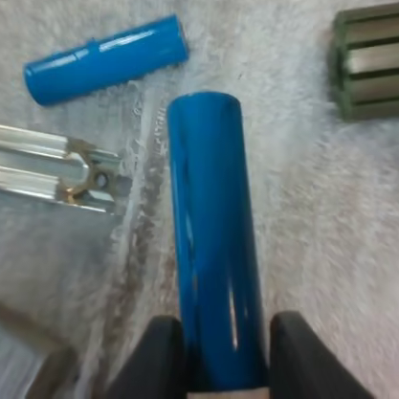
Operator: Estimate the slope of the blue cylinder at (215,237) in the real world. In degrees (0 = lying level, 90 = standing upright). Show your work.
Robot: Ends: upper (200,92); lower (232,390)
Axis, lower to upper (right, down, forward): [-0.10, -0.96, 0.27]
Up: [-0.11, -0.08, -0.99]
Result: 10 deg
